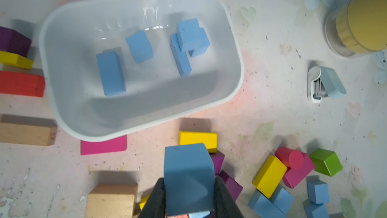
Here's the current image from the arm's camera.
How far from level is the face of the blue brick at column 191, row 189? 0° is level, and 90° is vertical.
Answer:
10°.
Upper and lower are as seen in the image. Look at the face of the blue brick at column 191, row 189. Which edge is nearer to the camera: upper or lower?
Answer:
The upper edge.
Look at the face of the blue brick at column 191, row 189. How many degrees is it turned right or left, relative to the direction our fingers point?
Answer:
6° right.
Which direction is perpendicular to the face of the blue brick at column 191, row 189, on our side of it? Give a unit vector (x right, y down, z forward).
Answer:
(0.12, 0.14, -0.98)
